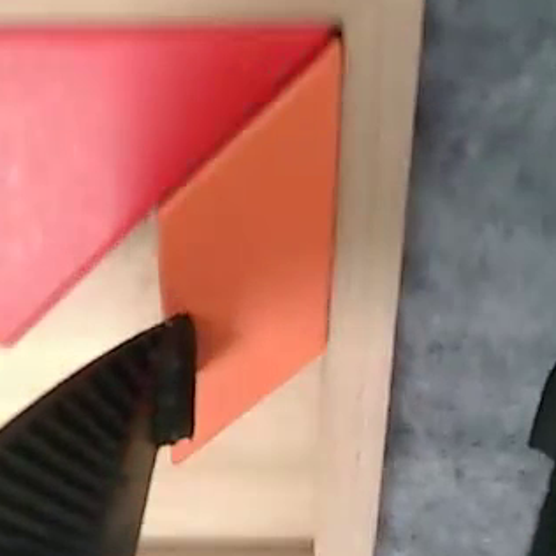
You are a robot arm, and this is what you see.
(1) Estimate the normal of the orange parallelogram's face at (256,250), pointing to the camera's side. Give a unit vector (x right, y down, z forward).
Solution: (0.02, 0.55, -0.84)
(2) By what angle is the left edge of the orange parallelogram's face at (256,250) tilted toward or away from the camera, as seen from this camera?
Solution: 0 degrees
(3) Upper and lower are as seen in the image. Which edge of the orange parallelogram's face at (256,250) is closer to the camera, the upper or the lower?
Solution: upper
